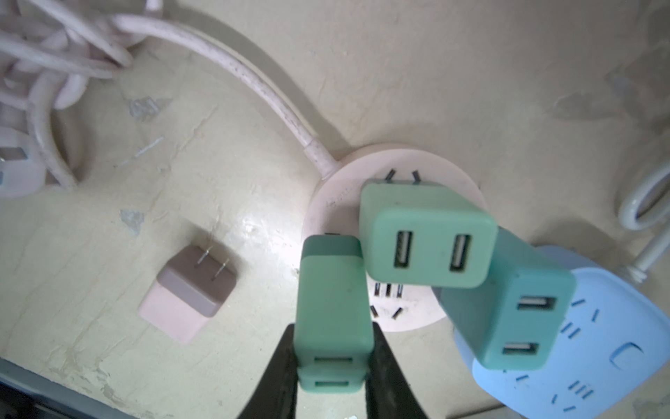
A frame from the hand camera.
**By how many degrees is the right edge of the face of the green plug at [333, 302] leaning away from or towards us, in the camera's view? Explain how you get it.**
Normal (right, down, forward): (0.00, -0.76, -0.65)
Result: 0°

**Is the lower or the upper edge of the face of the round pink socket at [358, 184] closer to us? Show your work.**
Normal (right, down, forward): (-0.03, 0.30, -0.95)
Result: upper

